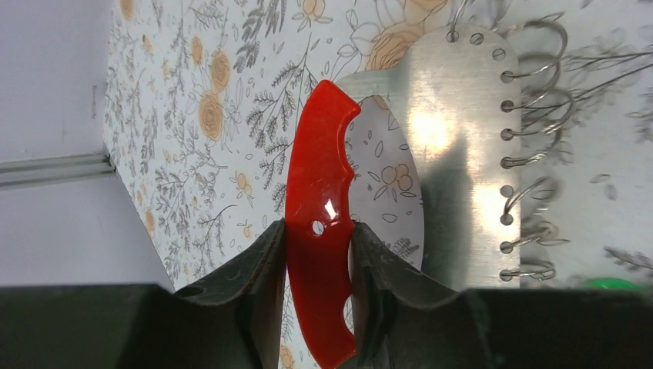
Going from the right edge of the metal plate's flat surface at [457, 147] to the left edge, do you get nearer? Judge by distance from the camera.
no
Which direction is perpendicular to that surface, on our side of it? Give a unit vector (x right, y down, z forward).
x=-0.57, y=0.12, z=-0.81
